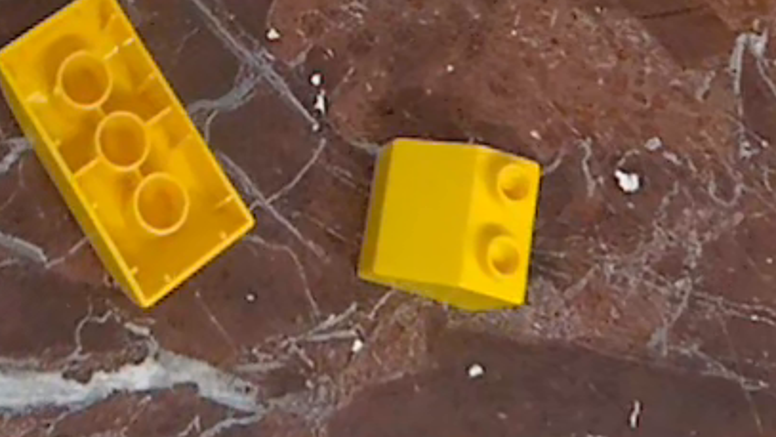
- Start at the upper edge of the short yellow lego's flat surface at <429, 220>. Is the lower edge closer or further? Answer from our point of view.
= closer
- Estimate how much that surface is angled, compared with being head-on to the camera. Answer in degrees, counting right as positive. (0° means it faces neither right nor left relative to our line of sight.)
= -26
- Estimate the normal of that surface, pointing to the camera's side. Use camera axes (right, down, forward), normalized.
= (-0.45, -0.25, -0.86)
